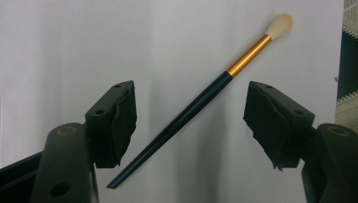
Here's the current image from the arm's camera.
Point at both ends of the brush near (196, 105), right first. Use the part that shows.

(290, 16) and (109, 189)

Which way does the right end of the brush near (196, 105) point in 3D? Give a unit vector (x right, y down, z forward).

[0.72, -0.69, -0.03]

